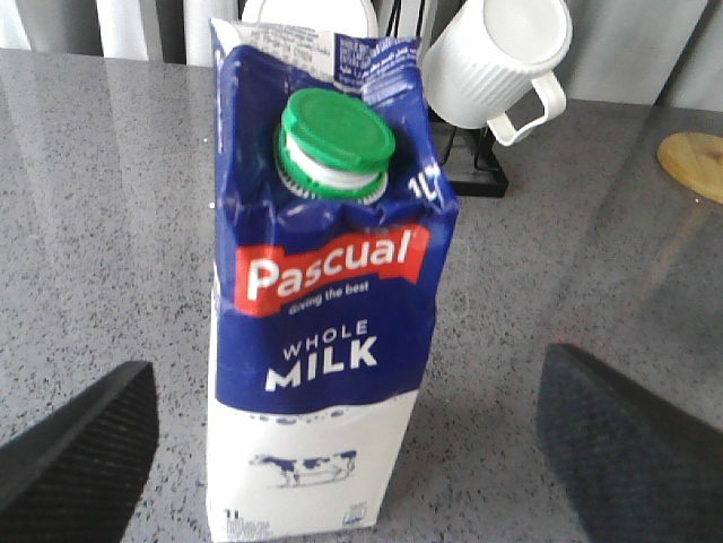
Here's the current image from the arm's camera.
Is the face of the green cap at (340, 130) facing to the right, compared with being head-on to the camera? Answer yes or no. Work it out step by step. Normal (right, down, forward): x=0.33, y=-0.61, z=-0.72
Result: Yes
